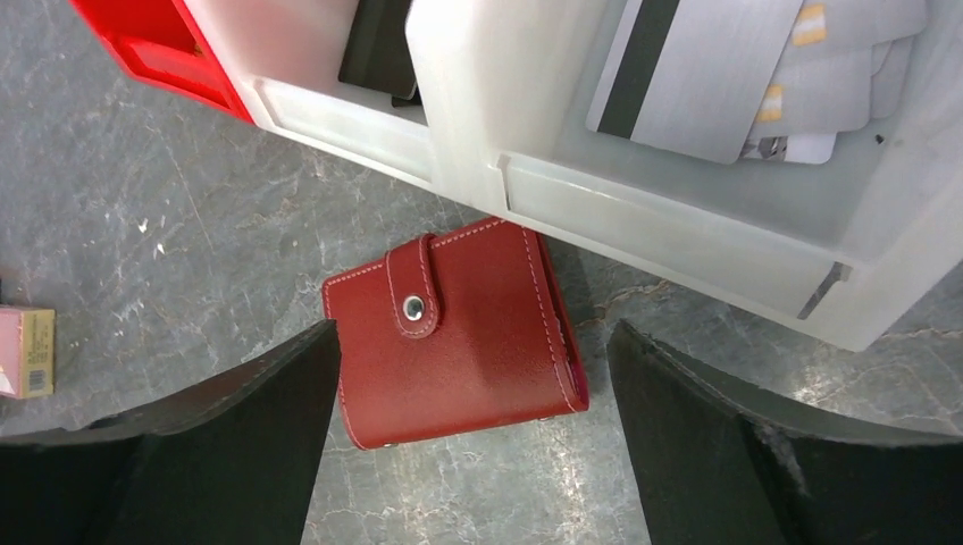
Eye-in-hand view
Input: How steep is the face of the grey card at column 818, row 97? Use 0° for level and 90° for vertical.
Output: 8°
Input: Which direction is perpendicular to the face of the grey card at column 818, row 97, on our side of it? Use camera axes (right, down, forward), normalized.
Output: (-0.45, 0.12, -0.89)
